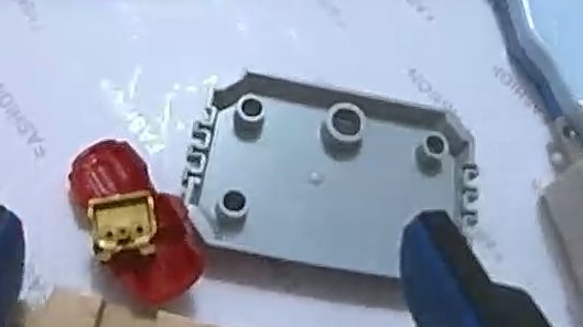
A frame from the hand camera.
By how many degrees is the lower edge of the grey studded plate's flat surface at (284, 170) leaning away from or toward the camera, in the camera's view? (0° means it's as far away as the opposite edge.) 24° toward the camera
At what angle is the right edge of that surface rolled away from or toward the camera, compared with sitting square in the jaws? 5° away from the camera
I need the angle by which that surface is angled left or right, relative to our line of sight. 12° right
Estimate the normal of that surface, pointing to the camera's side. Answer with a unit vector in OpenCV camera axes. [0.21, -0.41, -0.89]
